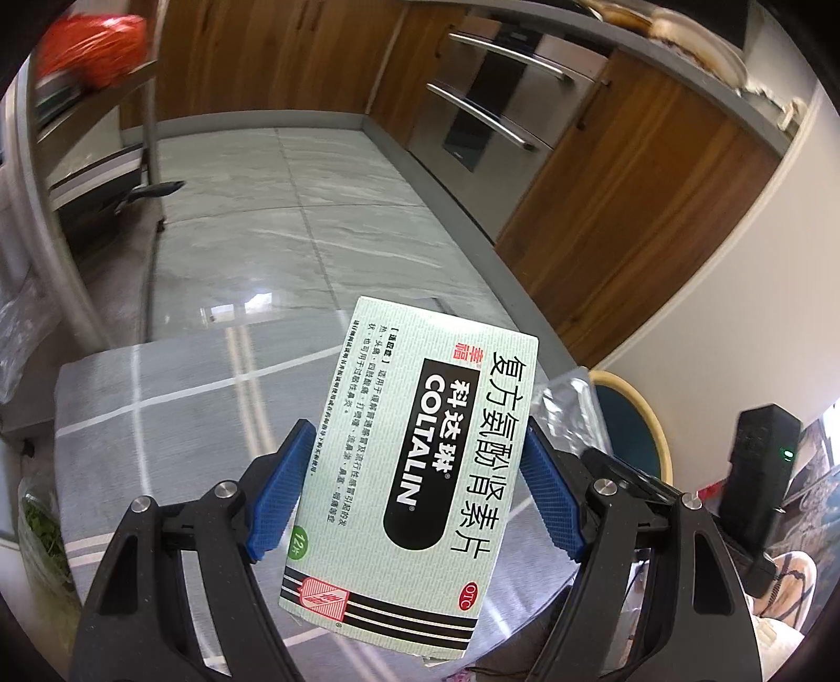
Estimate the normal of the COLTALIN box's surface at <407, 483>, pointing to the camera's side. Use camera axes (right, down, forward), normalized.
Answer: (0.03, -0.43, -0.90)
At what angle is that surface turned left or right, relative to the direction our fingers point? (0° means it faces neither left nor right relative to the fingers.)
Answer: 0°
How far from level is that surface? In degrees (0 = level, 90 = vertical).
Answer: 22°
